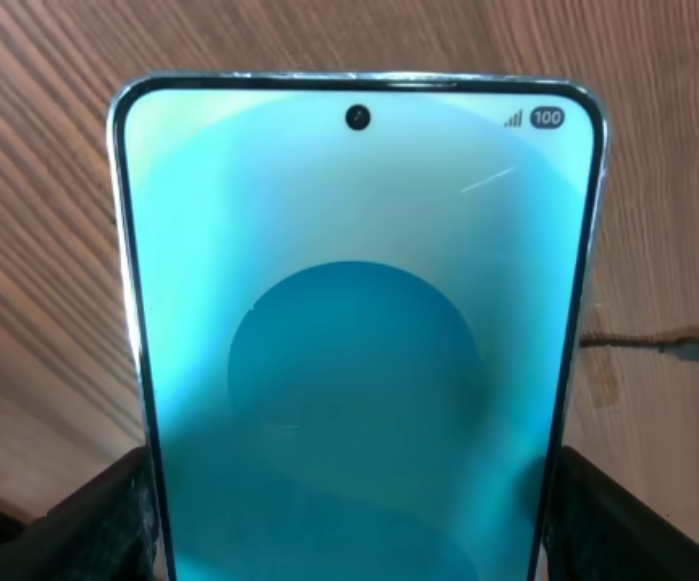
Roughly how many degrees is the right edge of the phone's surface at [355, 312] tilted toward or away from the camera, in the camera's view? 2 degrees toward
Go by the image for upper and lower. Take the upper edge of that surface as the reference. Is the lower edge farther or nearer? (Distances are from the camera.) Farther
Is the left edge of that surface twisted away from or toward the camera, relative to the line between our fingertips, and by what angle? 1 degree away
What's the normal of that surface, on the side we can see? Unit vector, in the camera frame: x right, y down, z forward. x=-0.04, y=0.29, z=-0.95
